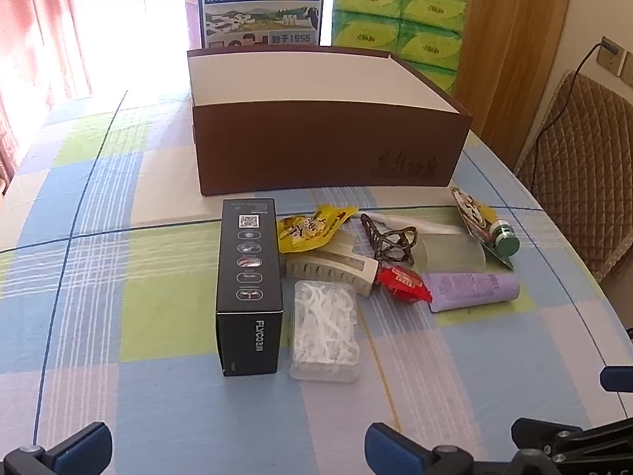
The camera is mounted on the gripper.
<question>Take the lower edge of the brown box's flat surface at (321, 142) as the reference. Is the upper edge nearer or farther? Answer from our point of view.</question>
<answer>nearer</answer>
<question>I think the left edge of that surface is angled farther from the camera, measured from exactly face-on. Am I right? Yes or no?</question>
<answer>no</answer>
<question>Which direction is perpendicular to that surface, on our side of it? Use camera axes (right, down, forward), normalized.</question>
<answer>[0.25, 0.69, -0.67]</answer>
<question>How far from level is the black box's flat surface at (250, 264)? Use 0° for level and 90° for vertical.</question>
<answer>2°</answer>
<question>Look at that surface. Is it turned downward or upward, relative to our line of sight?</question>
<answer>upward</answer>
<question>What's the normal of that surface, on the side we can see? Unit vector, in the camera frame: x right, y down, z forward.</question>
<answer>[0.13, -0.76, -0.64]</answer>
